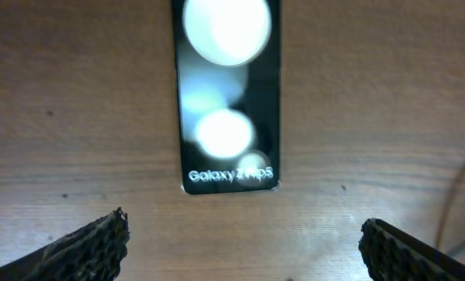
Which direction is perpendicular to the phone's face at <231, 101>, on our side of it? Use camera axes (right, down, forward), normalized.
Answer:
[0.07, 0.17, -0.98]
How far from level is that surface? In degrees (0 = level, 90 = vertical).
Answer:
1 degree
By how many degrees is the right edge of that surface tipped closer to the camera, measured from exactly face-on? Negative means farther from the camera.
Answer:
-4
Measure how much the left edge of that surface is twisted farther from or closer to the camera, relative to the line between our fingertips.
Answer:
8 degrees closer
